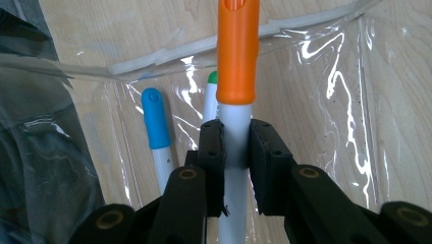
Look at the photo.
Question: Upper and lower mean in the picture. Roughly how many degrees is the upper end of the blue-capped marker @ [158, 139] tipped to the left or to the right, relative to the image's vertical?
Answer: 9 degrees left

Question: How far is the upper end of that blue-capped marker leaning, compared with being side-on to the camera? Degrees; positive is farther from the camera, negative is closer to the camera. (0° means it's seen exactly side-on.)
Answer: -10

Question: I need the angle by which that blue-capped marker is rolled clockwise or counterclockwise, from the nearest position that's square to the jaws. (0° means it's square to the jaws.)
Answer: 8 degrees CCW

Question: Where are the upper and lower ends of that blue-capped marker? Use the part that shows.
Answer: [150, 87] and [167, 192]

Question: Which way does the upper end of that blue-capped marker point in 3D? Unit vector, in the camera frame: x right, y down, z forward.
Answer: (-0.12, -0.98, -0.13)

